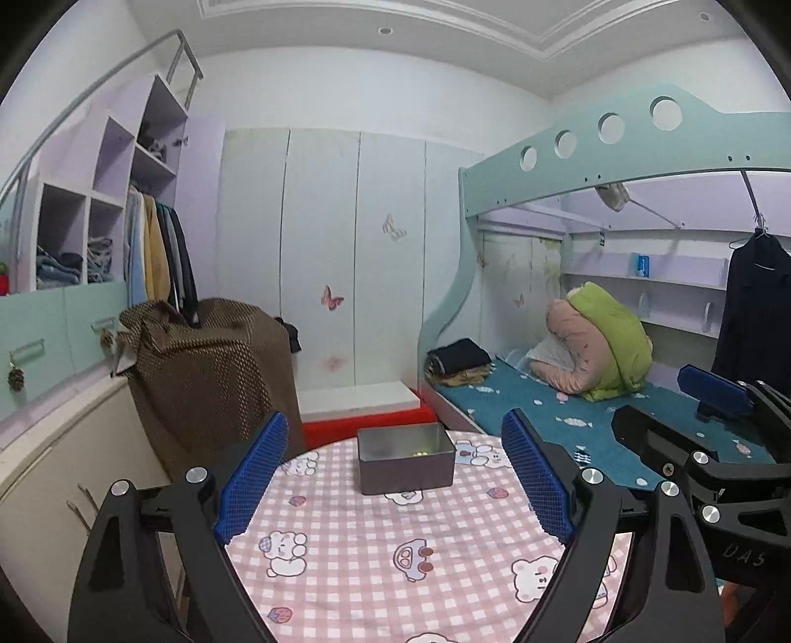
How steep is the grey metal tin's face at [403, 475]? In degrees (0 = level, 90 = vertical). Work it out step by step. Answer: Normal (right, down, forward): [0.15, 0.14, -0.98]
Up: [-0.01, -0.98, -0.18]
Result: 88°
